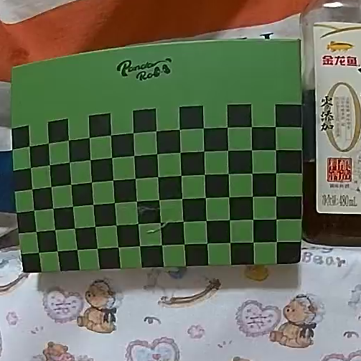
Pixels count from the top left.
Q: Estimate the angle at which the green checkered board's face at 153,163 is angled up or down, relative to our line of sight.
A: 1° down
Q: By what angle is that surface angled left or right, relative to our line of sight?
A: 11° left
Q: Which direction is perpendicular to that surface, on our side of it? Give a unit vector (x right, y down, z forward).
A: [-0.13, 0.05, -0.99]
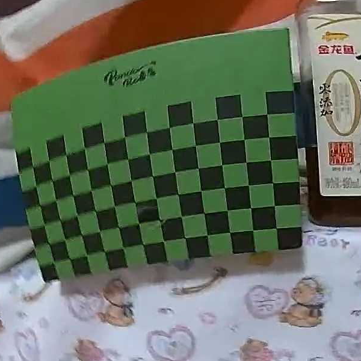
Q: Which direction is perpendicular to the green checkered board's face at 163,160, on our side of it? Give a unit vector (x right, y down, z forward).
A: [-0.22, 0.10, -0.97]
